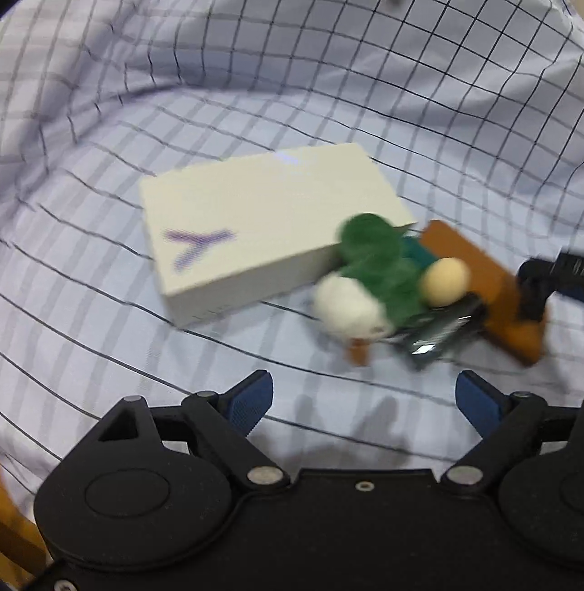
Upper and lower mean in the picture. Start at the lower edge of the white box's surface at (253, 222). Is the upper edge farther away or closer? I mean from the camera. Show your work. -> Normal (right, down, forward): x=0.17, y=-0.43, z=-0.89
Result: farther away
